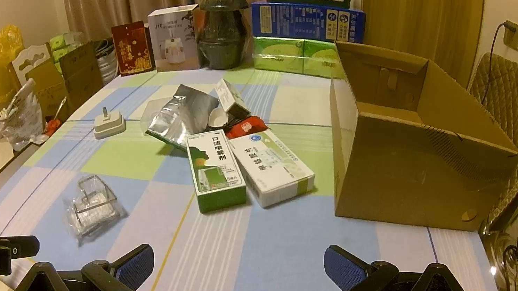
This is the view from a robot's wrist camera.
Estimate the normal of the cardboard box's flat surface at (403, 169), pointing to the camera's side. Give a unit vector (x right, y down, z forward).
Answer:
x=-0.20, y=0.55, z=-0.81
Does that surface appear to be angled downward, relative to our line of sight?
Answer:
Yes
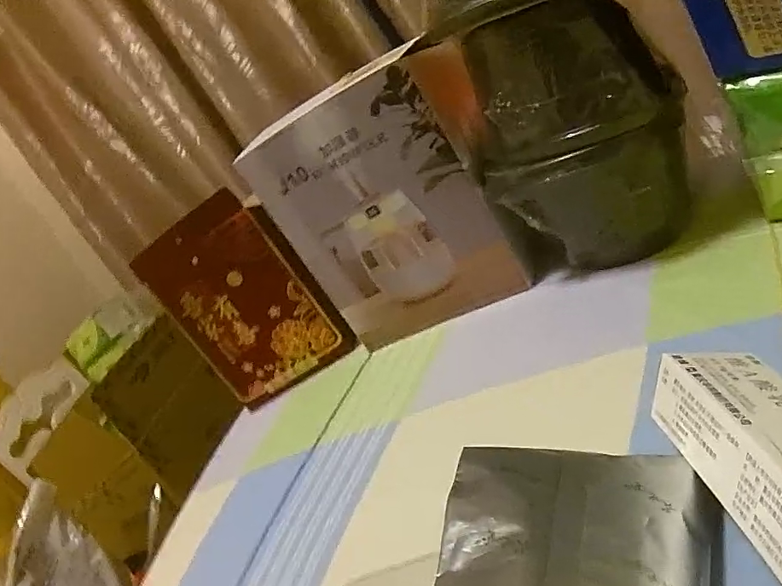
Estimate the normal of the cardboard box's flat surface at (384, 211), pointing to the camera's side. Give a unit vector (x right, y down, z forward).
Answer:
x=-0.27, y=0.46, z=-0.85
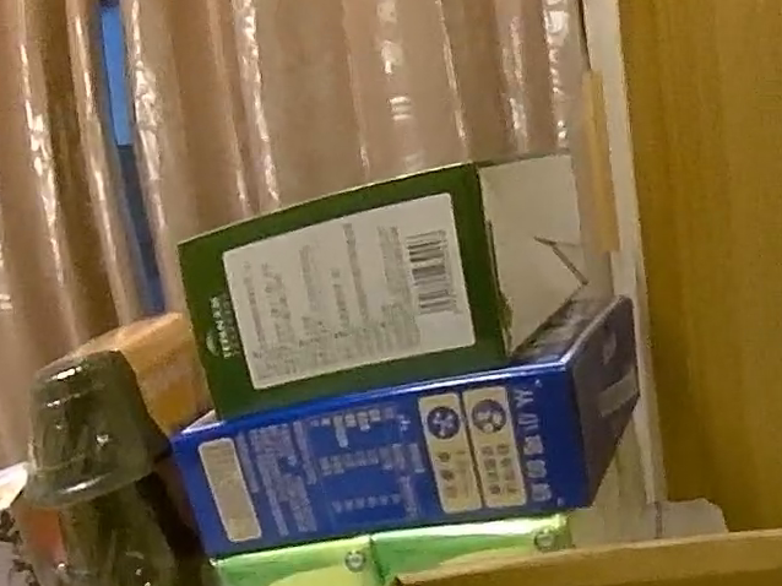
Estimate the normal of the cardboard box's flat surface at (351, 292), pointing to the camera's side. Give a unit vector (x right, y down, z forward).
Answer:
x=-0.35, y=0.19, z=-0.92
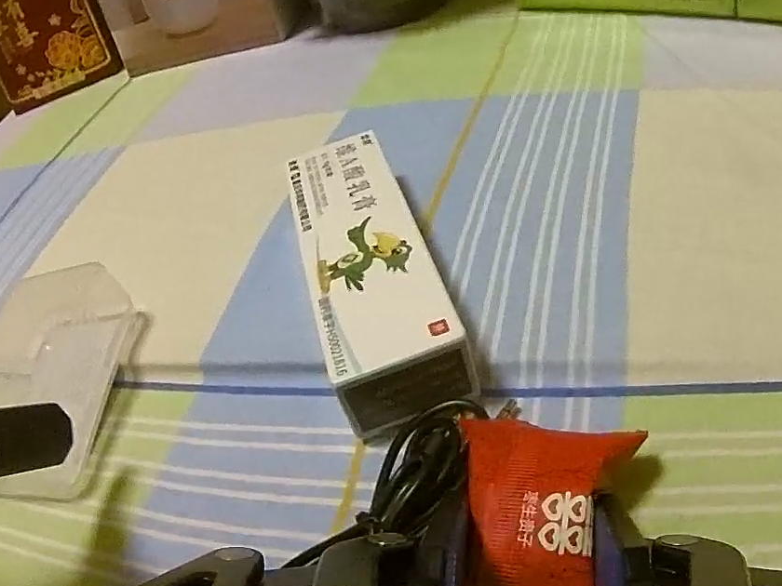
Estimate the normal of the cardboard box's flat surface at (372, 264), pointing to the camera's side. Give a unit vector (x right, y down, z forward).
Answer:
x=-0.26, y=-0.71, z=-0.66
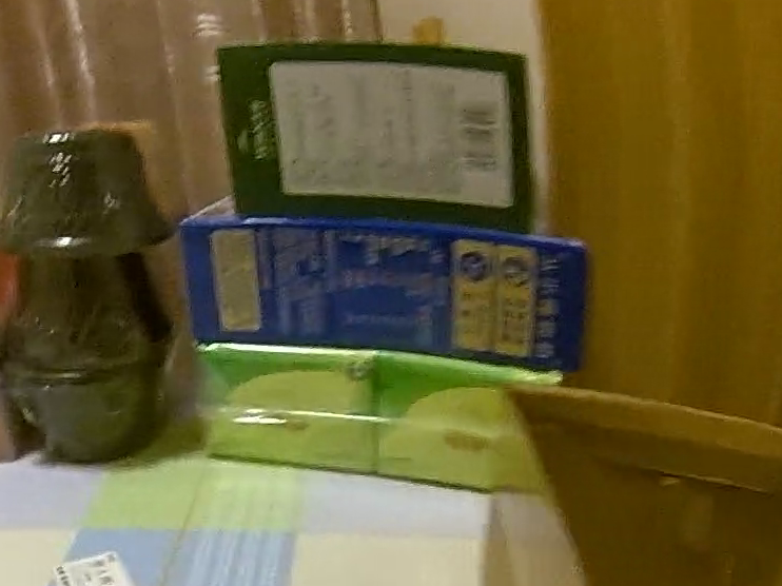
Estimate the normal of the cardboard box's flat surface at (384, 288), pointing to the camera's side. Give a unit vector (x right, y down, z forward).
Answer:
x=-0.03, y=0.23, z=-0.97
